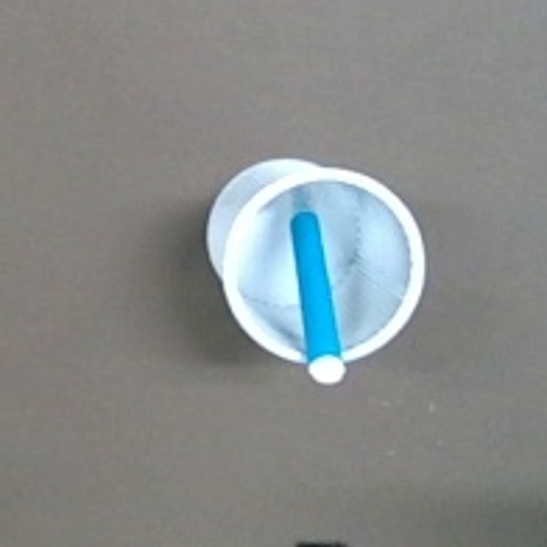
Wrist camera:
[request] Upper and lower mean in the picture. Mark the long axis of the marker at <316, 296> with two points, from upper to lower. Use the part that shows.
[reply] <302, 210> and <329, 384>
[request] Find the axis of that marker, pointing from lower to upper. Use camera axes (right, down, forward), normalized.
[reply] [-0.09, -0.77, 0.64]
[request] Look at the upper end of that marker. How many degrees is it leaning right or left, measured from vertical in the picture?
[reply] 9 degrees left
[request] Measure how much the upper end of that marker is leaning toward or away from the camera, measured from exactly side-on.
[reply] 38 degrees away
